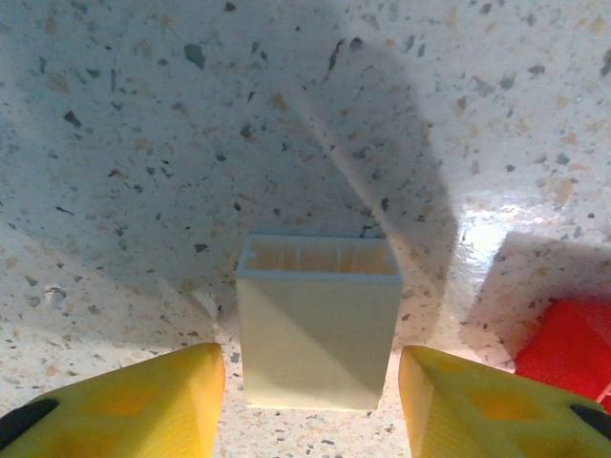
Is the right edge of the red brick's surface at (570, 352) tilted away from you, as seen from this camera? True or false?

false

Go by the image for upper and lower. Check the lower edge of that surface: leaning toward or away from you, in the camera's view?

toward

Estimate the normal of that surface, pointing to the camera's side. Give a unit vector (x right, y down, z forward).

[-0.97, -0.24, -0.07]

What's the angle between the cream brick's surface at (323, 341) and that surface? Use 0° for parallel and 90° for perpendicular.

88 degrees

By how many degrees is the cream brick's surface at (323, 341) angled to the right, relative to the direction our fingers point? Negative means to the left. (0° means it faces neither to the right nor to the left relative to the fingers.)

0

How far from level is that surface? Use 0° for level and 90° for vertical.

2 degrees

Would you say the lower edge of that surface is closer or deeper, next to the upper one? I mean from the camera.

deeper

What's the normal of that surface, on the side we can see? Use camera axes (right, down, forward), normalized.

[-0.01, 0.44, -0.90]

